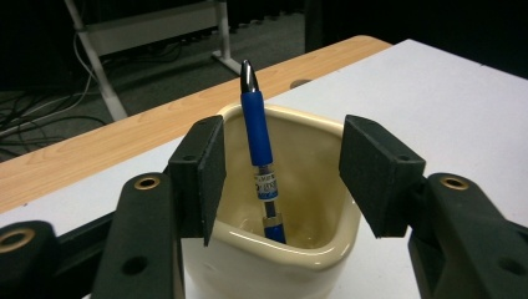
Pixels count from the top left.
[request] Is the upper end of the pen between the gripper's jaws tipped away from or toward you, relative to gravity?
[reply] Away from me.
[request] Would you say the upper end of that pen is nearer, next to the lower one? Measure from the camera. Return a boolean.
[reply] True
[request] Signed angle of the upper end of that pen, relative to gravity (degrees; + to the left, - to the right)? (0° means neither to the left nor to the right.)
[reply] 8
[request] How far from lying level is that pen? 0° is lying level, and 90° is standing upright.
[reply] 58 degrees.
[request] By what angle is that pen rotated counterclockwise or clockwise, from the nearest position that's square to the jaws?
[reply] 10 degrees counterclockwise.
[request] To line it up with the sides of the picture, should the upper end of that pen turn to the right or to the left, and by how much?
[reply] Turn it 10 degrees to the right.
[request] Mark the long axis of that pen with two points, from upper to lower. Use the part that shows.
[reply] column 245, row 60 and column 278, row 244
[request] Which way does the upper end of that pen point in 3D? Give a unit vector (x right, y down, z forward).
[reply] [-0.17, -0.97, -0.16]
